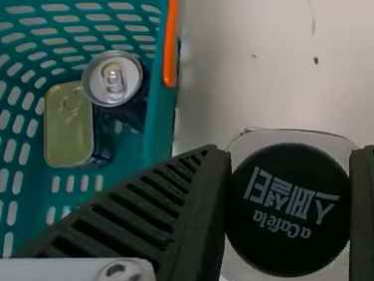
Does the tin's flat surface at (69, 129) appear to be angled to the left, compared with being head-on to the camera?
yep
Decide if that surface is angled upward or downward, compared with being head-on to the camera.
up
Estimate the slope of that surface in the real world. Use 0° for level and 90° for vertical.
2 degrees
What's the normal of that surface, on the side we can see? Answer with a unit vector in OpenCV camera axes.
(-0.31, -0.27, -0.91)
